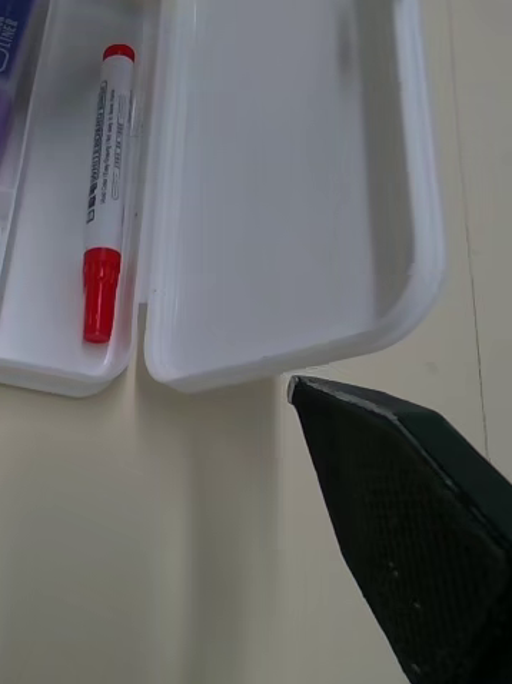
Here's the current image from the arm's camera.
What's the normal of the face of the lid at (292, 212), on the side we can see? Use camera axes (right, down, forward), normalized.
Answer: x=-0.68, y=-0.28, z=-0.67
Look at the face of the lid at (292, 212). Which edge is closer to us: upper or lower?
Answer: The lower edge.
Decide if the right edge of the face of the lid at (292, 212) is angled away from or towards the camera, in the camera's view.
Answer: Towards.
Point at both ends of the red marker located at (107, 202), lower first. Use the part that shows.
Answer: (97, 343) and (118, 44)
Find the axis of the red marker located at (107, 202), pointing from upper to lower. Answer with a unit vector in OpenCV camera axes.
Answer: x=0.02, y=0.94, z=-0.34
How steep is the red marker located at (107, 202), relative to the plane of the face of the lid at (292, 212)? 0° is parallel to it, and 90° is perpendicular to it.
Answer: 3 deg.
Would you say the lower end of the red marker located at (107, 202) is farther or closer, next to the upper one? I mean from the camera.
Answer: Closer.
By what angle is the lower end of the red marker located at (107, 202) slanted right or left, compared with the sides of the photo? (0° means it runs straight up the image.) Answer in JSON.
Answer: {"direction": "left", "degrees": 4}
